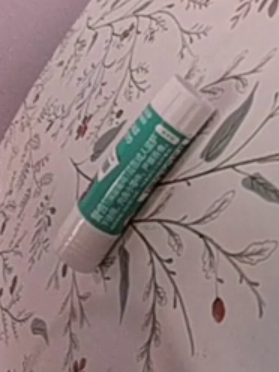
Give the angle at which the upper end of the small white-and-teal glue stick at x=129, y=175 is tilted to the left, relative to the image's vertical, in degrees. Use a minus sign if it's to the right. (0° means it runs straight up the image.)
-35

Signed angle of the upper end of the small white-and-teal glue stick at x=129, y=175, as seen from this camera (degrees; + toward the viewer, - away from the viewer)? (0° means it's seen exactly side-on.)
18

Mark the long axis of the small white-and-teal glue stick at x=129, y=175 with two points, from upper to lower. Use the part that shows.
x=194, y=88 and x=71, y=267

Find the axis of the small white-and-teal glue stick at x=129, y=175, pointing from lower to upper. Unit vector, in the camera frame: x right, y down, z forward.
x=0.56, y=-0.77, z=-0.31

